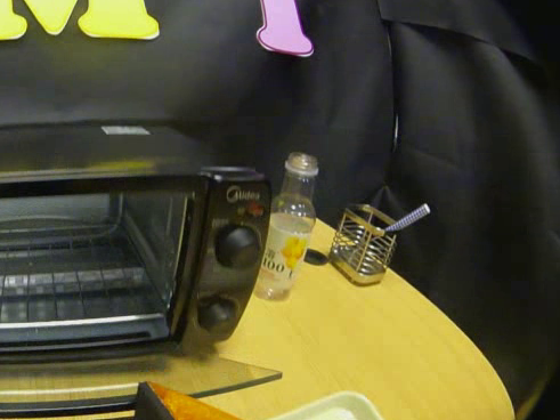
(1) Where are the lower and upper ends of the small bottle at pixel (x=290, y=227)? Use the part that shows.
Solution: (x=269, y=300) and (x=303, y=153)
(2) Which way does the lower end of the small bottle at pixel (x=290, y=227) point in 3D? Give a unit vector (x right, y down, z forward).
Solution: x=-0.20, y=0.97, z=0.10
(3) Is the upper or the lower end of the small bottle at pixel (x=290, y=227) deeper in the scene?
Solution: The lower end
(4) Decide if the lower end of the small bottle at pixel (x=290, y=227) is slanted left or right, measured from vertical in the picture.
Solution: Left
